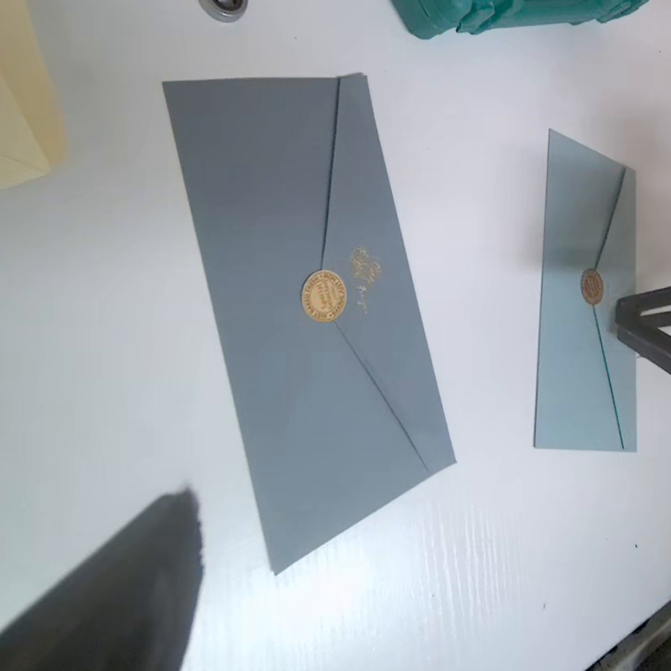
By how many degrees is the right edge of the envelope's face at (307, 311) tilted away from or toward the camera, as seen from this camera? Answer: away from the camera by 23 deg
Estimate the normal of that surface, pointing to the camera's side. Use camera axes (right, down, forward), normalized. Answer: (0.43, 0.00, -0.90)
